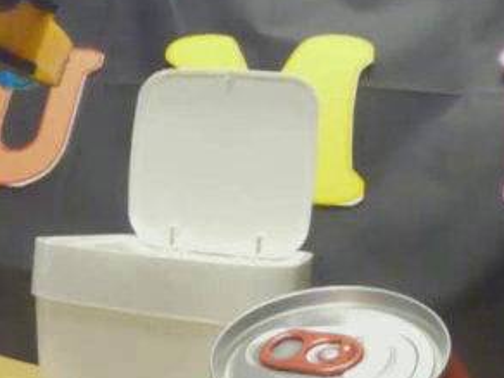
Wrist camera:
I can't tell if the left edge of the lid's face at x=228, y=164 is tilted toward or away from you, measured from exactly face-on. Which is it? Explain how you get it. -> Normal (right, down, forward): [-0.24, 0.01, -0.97]
Result: Away from me.
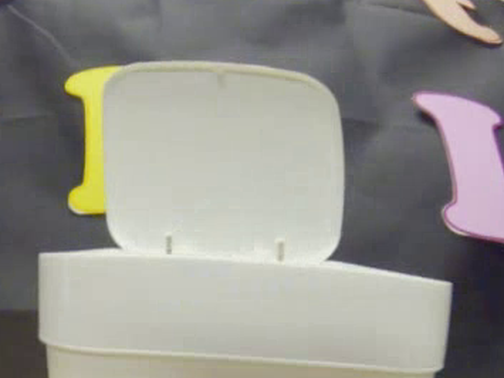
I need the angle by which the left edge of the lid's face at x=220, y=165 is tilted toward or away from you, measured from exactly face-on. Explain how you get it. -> Normal (right, down, forward): [0.09, -0.06, -0.99]
Result: Toward me by 2°.
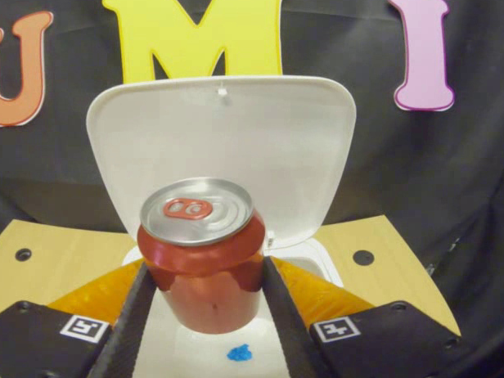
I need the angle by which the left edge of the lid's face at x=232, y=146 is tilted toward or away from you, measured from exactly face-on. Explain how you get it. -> Normal (right, down, forward): [0.12, 0.66, -0.74]
Result: Toward me by 5°.
